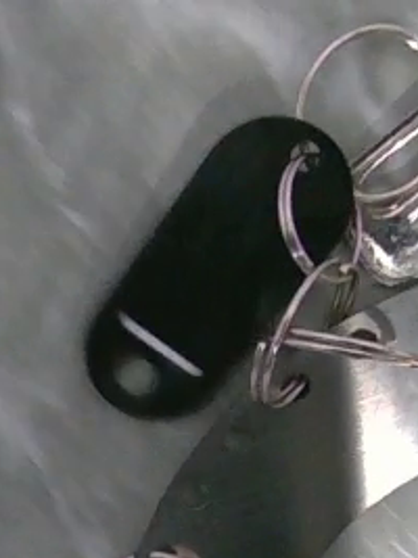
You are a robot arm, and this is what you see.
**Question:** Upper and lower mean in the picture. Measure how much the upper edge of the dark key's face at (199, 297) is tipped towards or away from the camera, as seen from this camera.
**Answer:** Towards by 10°

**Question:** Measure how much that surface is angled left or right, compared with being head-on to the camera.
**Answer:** Right by 1°

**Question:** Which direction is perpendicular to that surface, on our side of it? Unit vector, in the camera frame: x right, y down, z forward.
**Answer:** x=0.03, y=0.16, z=-0.99

